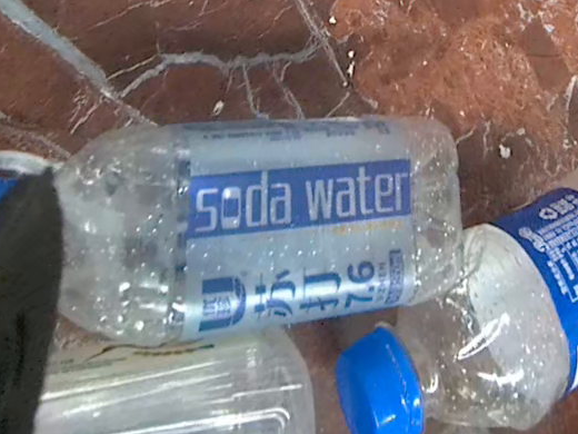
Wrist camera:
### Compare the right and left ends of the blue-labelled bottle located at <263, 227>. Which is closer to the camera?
left

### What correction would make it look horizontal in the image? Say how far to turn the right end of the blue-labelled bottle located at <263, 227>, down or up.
turn it down by 6°

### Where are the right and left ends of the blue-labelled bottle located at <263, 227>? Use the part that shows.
<460, 205> and <49, 251>

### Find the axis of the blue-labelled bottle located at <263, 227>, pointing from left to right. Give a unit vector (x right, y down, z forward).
x=0.95, y=-0.07, z=0.31

